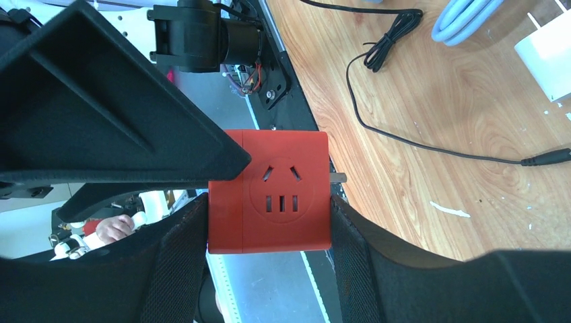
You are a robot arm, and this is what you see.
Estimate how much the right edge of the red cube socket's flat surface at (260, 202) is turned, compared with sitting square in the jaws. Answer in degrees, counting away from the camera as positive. 6
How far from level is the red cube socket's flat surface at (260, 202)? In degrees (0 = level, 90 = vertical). 62 deg.
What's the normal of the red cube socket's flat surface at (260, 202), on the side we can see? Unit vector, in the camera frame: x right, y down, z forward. [0.10, -0.17, -0.98]
